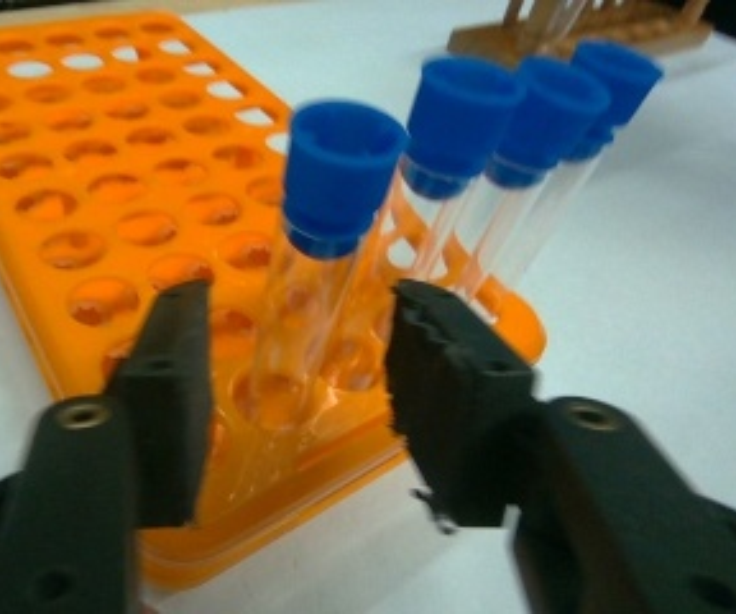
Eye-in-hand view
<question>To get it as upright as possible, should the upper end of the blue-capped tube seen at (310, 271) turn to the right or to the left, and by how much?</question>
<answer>Turn it 2 degrees left.</answer>
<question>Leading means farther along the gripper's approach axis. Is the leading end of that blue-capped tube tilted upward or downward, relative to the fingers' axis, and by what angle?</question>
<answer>55 degrees down.</answer>
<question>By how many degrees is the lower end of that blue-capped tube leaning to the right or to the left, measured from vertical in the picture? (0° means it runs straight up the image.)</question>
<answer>17 degrees left.</answer>
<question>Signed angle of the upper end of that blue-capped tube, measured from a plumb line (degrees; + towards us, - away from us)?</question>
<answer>5</answer>
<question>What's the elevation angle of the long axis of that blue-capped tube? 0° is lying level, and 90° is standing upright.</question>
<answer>85 degrees.</answer>
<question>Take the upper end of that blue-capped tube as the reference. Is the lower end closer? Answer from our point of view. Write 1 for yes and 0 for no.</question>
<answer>0</answer>
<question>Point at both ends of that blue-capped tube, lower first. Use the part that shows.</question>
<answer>(263, 429) and (360, 104)</answer>
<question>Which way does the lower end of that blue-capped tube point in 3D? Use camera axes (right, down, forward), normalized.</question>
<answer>x=-0.27, y=0.60, z=0.75</answer>
